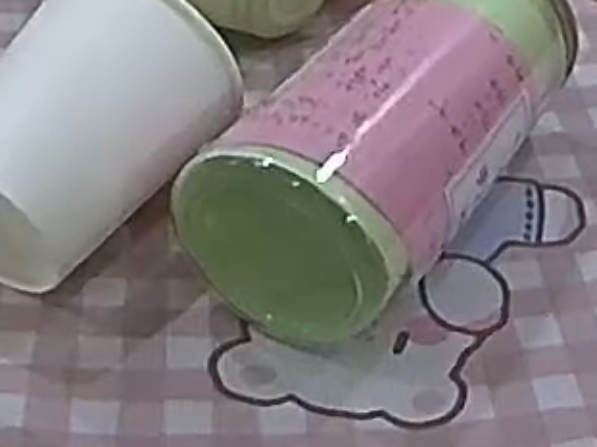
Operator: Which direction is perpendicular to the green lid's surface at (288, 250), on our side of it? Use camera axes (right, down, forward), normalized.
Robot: x=-0.46, y=0.56, z=-0.69
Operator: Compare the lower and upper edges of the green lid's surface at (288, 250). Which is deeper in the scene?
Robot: Lower
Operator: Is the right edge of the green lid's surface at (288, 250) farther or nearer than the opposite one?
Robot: Nearer
